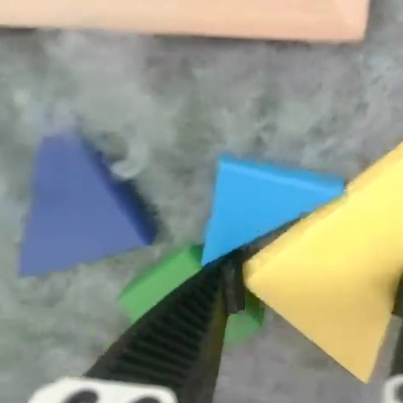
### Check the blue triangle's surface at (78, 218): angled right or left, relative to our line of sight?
Left.

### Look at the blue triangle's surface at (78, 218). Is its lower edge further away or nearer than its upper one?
Further away.

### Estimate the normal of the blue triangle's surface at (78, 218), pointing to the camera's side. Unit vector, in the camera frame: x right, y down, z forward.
[-0.23, 0.44, -0.87]

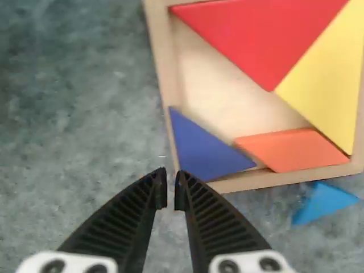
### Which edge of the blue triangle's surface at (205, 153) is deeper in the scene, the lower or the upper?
Lower.

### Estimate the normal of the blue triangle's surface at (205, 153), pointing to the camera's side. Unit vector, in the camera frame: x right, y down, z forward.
[0.09, 0.41, -0.91]

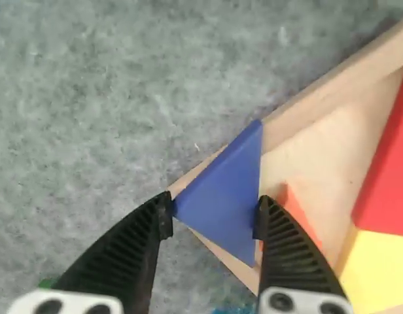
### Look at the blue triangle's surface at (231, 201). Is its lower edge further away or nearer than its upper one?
Further away.

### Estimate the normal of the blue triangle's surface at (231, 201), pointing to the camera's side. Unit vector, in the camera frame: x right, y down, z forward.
[0.22, 0.38, -0.90]

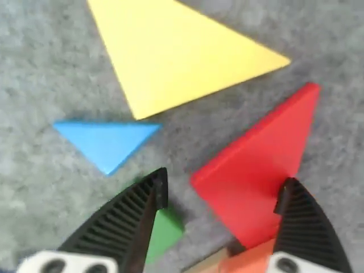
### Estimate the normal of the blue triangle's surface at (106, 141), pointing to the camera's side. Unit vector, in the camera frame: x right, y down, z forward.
[-0.01, 0.23, -0.97]

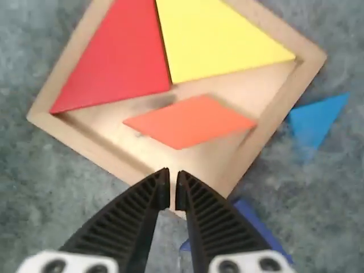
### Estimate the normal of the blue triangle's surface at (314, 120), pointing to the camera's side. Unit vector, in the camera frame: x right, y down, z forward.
[-0.09, 0.11, -0.99]

